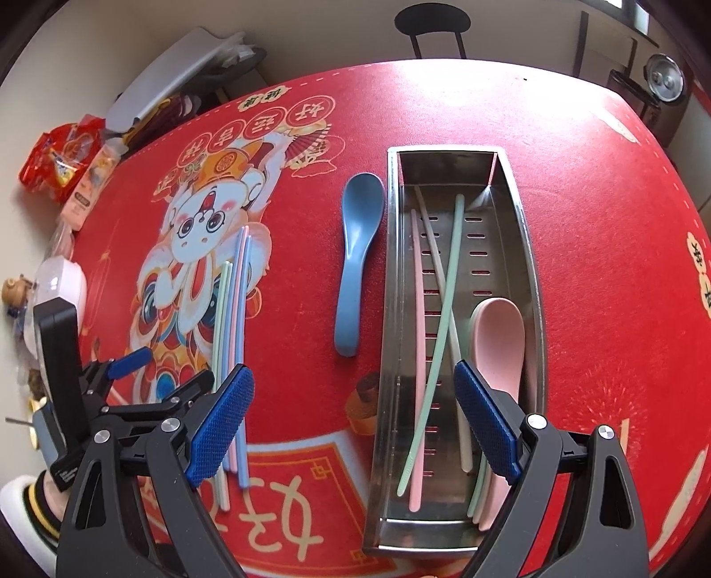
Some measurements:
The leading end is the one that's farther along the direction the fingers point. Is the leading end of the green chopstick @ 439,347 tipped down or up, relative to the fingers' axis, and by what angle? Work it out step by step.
Ends: upper 459,194; lower 398,496
Axis, lower to upper (right, down, forward): x=0.26, y=-0.90, z=0.34
Fingers: x=-0.02, y=-0.23, z=0.97
Result: up by 57°
